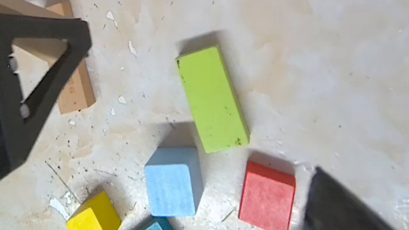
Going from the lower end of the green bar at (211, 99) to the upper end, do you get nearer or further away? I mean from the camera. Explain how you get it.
Ends: upper (197, 51); lower (227, 151)
Axis, lower to upper (right, down, forward): (-0.28, -0.94, -0.19)
Result: Nearer
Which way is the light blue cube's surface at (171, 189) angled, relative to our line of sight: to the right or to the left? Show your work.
Normal (right, down, forward): (-0.18, 0.23, -0.96)
Result: Left
